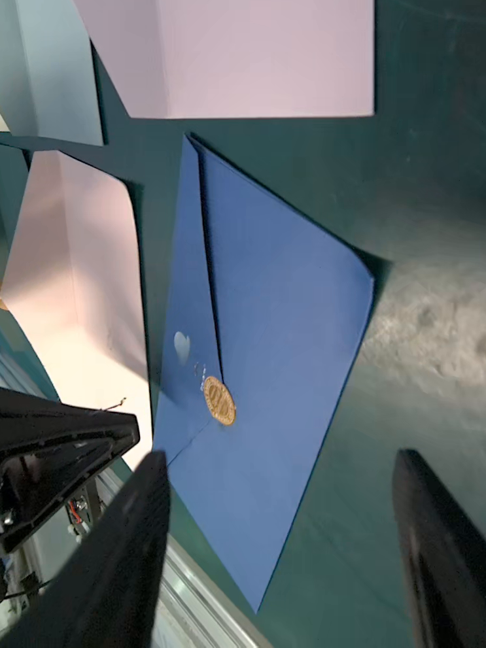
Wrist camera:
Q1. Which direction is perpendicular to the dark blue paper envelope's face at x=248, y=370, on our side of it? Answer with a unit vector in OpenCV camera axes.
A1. x=-0.74, y=0.35, z=-0.57

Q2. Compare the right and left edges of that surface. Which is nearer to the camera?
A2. The right edge

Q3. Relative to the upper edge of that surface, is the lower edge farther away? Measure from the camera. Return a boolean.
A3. True

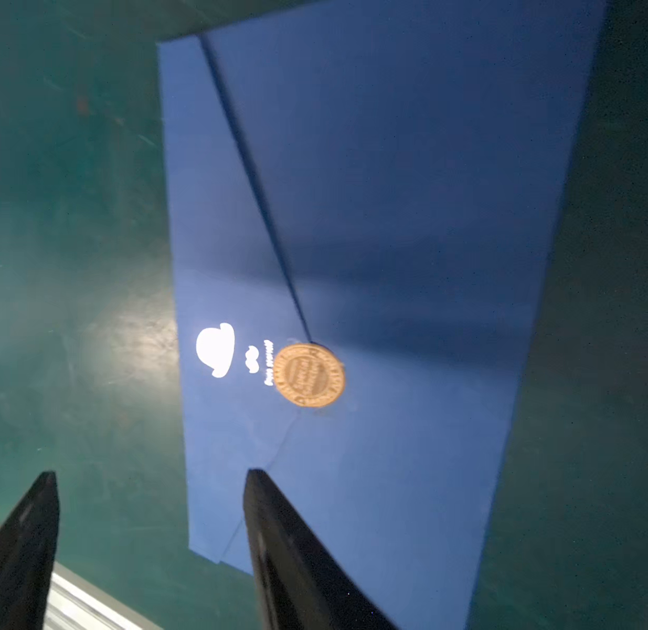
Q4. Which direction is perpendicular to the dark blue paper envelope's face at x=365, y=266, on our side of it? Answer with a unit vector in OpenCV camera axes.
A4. x=-0.06, y=0.33, z=-0.94

